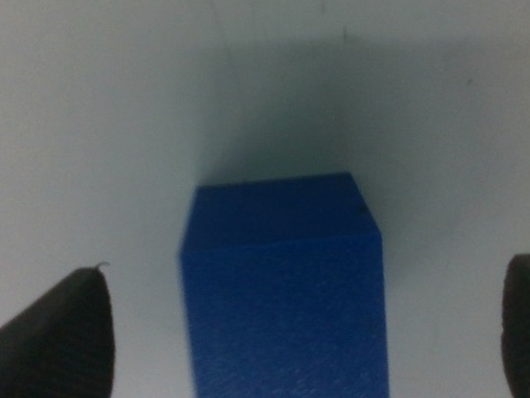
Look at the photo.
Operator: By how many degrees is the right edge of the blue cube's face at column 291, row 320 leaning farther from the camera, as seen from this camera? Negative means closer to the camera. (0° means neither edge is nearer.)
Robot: 2
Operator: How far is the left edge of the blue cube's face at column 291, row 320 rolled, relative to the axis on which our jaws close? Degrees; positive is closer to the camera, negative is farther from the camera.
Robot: 2
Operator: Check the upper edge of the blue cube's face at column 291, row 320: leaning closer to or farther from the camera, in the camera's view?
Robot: closer
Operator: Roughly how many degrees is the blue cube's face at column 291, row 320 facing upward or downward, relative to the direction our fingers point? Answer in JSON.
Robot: {"direction": "up", "degrees": 9}
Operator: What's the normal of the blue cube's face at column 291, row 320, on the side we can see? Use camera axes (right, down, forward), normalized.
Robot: [0.00, 0.30, -0.95]
